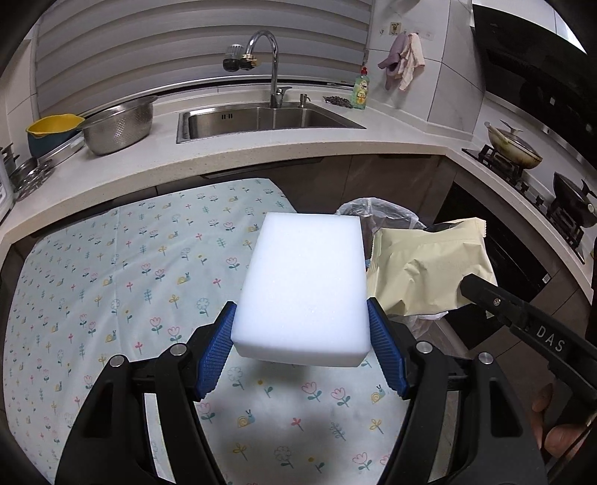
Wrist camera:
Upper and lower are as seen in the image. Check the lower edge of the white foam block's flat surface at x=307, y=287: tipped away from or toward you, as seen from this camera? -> Toward
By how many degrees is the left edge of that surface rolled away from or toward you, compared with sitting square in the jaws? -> 2° away
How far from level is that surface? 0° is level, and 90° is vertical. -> 6°
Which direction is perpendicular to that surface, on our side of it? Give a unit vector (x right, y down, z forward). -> x=-0.02, y=-0.70, z=-0.72
